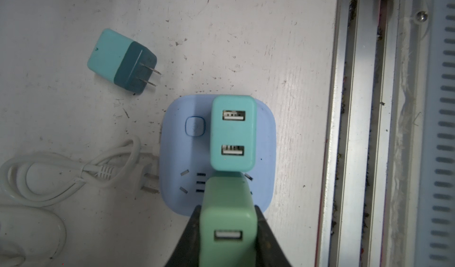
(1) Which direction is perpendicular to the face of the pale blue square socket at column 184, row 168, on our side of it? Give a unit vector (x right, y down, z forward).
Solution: [-0.05, 0.05, -1.00]
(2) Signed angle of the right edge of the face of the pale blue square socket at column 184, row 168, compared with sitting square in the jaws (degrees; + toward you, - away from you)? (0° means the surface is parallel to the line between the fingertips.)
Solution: 4
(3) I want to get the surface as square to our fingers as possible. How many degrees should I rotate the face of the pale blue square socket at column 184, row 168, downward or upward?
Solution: turn it down by 28°
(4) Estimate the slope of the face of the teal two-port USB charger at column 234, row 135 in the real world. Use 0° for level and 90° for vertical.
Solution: 1°
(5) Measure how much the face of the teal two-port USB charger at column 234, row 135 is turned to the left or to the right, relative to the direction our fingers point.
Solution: left by 2°
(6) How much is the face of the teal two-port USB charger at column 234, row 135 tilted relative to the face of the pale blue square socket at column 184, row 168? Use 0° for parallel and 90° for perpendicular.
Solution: 3°
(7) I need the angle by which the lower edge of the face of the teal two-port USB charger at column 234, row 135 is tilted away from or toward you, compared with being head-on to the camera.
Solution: away by 4°
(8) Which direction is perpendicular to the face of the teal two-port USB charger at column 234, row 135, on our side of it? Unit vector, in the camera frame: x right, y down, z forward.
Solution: [-0.01, 0.06, -1.00]
